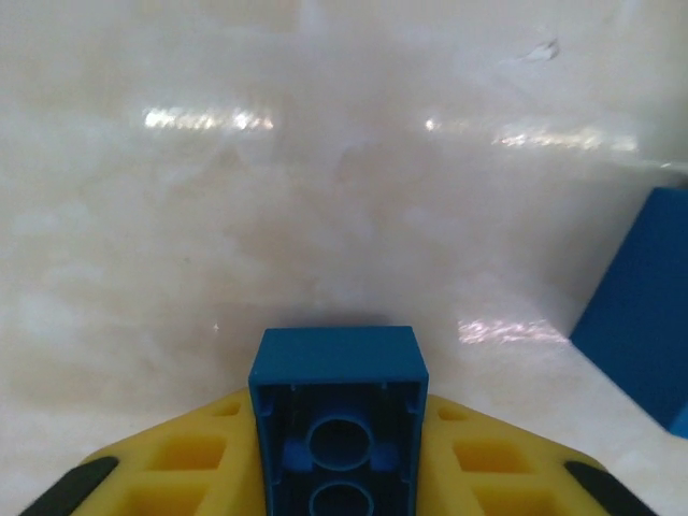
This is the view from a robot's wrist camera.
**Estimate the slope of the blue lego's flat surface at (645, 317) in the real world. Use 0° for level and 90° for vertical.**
90°.

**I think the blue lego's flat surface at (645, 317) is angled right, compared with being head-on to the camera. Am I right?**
No.

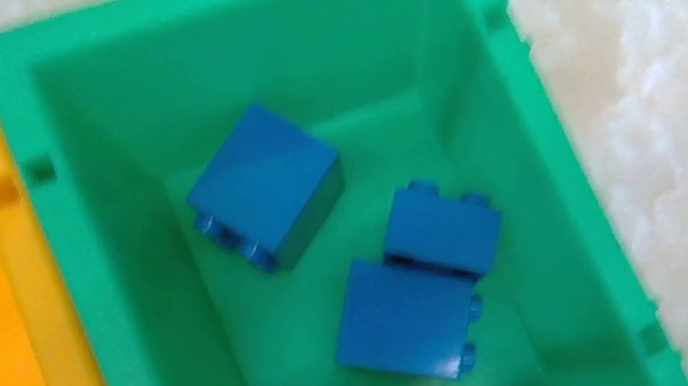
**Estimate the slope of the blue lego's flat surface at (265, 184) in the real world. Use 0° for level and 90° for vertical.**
2°.

